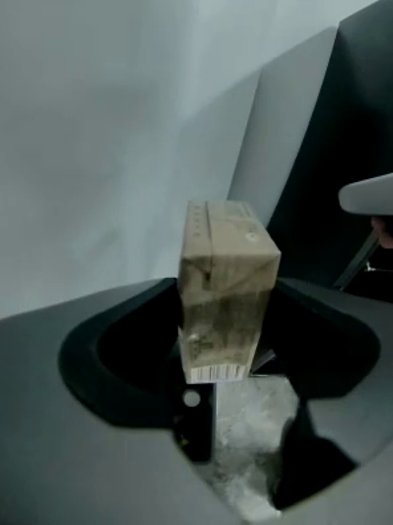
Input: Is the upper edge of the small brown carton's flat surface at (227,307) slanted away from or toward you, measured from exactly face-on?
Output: toward
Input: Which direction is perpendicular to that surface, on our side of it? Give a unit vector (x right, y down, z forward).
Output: x=0.03, y=0.54, z=-0.84
